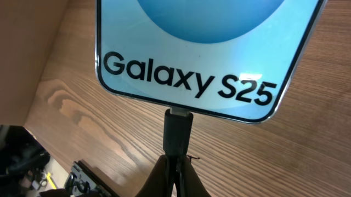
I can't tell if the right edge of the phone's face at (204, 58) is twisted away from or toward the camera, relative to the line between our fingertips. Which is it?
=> toward the camera
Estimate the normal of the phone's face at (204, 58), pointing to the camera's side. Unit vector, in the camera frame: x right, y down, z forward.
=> (-0.14, 0.32, -0.94)
